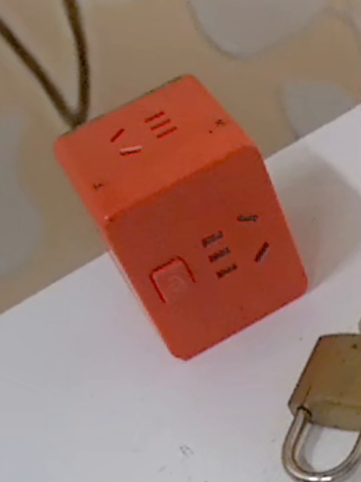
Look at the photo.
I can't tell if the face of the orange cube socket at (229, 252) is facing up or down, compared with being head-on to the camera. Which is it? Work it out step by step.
Normal (right, down, forward): (0.31, 0.35, -0.88)
Result: down

